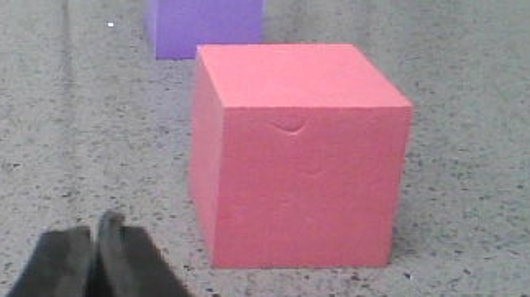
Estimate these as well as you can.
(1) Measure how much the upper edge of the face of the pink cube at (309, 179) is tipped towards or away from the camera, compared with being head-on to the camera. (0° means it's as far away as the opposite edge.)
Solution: 30 deg towards
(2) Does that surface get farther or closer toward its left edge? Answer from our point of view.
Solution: Closer
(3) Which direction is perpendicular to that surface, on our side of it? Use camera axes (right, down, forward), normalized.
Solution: (0.19, 0.45, -0.87)
